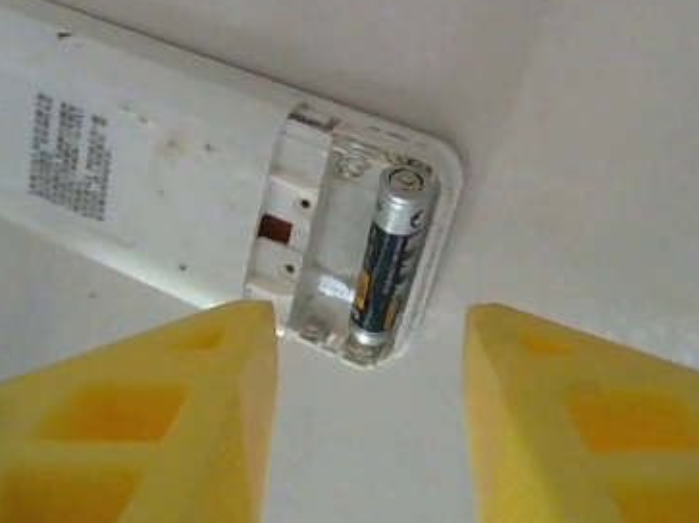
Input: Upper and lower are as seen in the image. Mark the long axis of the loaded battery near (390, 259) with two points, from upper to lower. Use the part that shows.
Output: (416, 161) and (362, 363)
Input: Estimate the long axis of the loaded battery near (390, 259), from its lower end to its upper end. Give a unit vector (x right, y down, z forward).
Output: (0.17, -0.72, -0.67)
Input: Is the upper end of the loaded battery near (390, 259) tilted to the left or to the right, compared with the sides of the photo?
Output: to the right
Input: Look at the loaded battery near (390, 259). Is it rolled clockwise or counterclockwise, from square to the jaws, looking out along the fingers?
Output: clockwise
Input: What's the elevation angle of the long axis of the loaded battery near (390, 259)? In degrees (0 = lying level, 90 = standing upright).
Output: 11 degrees
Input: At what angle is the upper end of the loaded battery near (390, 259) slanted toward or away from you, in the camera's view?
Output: toward me by 42 degrees
